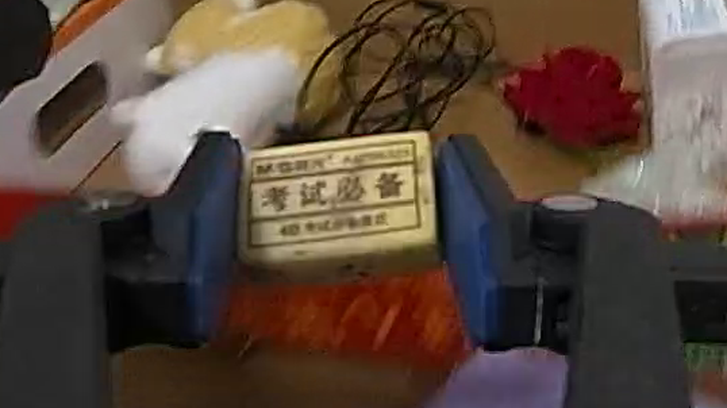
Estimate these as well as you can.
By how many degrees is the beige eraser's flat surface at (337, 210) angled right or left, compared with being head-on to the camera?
left by 11 degrees

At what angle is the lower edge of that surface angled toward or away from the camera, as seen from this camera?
toward the camera by 33 degrees

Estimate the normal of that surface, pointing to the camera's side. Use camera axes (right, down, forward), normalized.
[-0.14, -0.55, -0.83]

